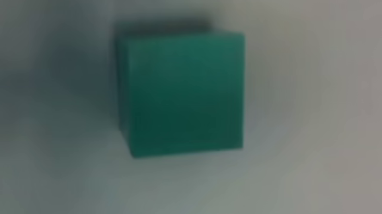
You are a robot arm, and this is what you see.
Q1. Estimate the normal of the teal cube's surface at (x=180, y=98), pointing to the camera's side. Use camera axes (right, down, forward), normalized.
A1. x=0.22, y=0.18, z=-0.96

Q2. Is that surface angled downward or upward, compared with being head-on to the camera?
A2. Down.

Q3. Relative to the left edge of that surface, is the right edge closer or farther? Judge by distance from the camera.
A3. Farther.

